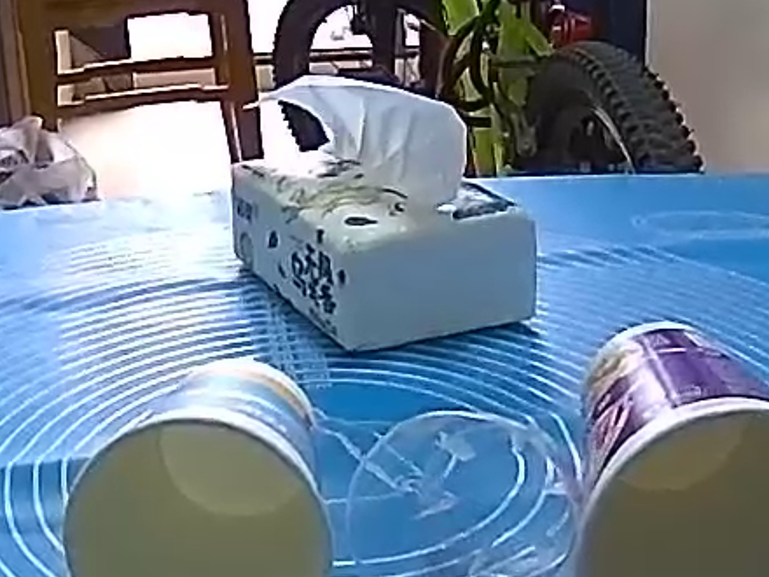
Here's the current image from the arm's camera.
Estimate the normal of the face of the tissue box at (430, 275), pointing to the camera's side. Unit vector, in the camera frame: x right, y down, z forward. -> (0.41, 0.27, -0.87)
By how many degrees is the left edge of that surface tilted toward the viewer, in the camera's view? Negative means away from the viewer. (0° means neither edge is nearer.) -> 27
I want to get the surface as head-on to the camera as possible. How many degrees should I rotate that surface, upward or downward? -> Turn it up by 17 degrees
